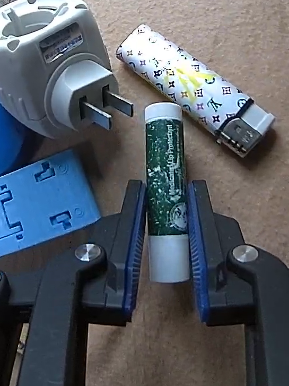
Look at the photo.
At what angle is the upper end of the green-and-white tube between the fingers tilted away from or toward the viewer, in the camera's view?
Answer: 6 degrees away from the viewer.
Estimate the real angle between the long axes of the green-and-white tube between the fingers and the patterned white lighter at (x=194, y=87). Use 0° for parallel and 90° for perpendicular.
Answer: 46 degrees.
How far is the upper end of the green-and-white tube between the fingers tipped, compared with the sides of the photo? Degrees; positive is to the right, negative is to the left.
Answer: -1
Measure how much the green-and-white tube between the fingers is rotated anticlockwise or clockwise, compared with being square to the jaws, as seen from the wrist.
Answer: 1 degree anticlockwise.
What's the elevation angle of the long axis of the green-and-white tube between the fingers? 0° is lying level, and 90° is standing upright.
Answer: 1 degree.
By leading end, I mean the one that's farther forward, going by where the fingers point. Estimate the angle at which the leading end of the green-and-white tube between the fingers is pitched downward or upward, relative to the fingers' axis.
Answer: 54 degrees upward.
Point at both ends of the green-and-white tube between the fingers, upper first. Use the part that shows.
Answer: (x=164, y=102) and (x=167, y=282)
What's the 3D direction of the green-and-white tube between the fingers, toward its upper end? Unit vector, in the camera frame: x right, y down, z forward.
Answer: x=0.00, y=-1.00, z=0.10
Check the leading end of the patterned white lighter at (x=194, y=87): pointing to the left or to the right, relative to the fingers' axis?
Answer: To the left.
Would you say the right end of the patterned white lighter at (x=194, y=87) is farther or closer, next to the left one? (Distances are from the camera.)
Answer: Closer.
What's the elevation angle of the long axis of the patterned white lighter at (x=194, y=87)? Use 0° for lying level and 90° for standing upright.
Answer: 0 degrees.
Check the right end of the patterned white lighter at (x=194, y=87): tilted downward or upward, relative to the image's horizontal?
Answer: Downward.
